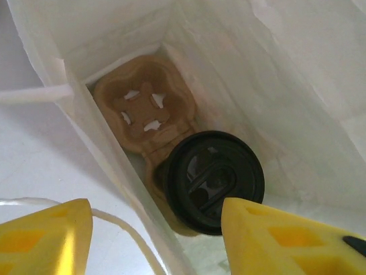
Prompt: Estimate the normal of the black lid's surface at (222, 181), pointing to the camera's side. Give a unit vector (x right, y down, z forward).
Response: x=0.13, y=-0.11, z=-0.99

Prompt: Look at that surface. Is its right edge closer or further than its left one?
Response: Further

